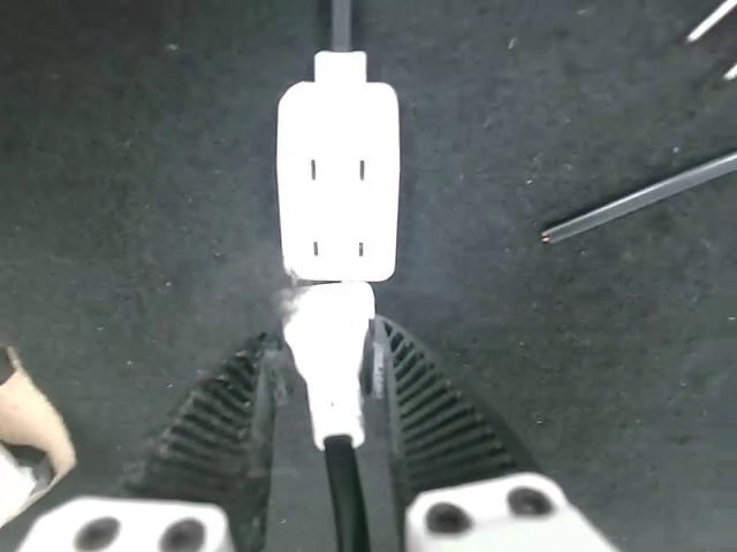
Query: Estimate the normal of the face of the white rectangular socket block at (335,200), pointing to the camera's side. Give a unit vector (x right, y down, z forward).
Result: (0.07, 0.36, -0.93)
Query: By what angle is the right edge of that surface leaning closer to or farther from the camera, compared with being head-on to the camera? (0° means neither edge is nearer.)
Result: 0 degrees.
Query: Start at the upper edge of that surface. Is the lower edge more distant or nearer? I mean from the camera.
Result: More distant.
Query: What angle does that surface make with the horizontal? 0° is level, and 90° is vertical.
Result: 9 degrees.
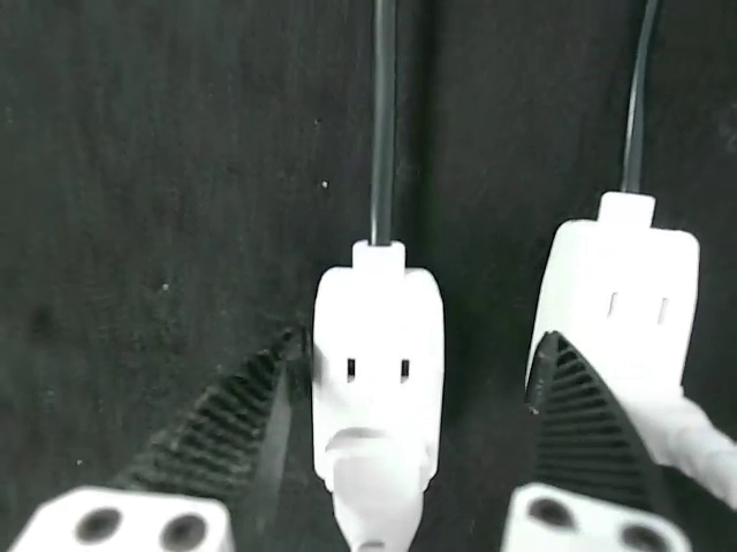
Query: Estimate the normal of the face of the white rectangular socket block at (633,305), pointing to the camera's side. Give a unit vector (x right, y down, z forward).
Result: (-0.14, 0.13, -0.98)
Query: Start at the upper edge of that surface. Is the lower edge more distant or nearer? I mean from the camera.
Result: More distant.
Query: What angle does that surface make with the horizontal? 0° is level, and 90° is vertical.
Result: 8 degrees.
